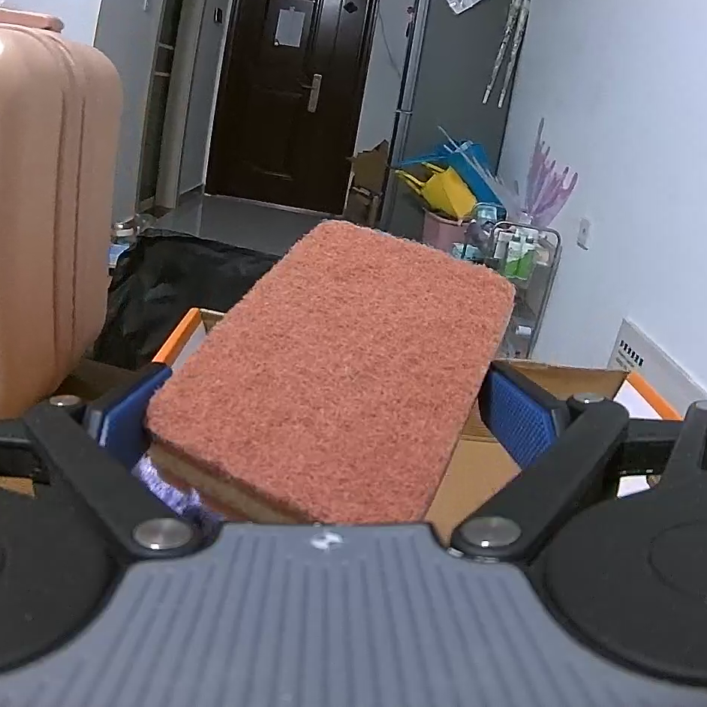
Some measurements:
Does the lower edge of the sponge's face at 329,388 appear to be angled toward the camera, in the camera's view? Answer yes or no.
Yes.

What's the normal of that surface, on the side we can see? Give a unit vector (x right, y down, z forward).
x=0.07, y=-0.66, z=-0.74

